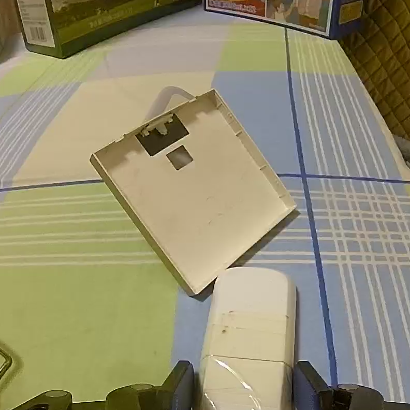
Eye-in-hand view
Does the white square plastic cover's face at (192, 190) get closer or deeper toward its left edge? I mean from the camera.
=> Closer
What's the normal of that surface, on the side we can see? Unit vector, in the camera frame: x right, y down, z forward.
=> (0.41, -0.30, -0.86)
